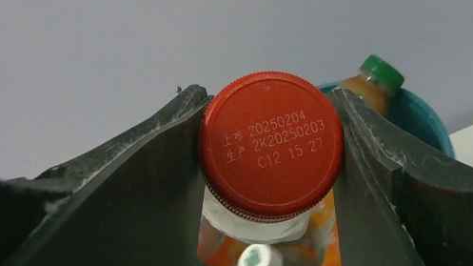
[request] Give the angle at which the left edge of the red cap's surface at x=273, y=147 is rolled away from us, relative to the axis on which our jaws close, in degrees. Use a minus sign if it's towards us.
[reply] -3
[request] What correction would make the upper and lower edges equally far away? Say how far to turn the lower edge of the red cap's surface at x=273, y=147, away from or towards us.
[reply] Turn it 6° away from us
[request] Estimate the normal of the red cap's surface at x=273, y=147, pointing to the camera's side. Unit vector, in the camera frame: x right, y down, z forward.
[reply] [-0.04, -0.13, -0.99]
